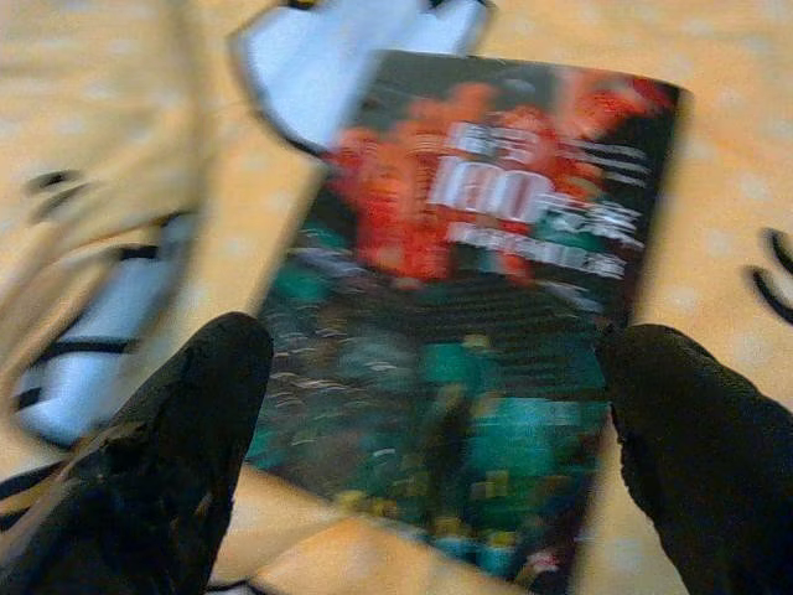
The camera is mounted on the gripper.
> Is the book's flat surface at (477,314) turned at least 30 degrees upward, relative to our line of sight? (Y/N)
N
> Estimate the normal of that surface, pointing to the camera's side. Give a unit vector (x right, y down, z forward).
[-0.17, -0.36, -0.92]
